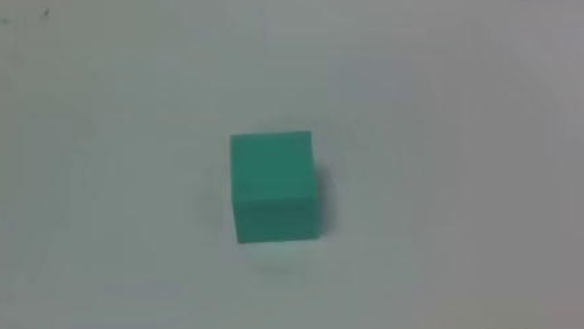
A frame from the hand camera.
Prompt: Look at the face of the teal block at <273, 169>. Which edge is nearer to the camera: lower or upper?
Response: The lower edge

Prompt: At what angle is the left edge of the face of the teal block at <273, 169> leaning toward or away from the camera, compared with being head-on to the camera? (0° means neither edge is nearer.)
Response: Away from the camera by 3 deg

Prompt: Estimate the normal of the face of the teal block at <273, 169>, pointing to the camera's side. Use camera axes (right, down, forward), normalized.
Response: (-0.03, -0.60, -0.80)

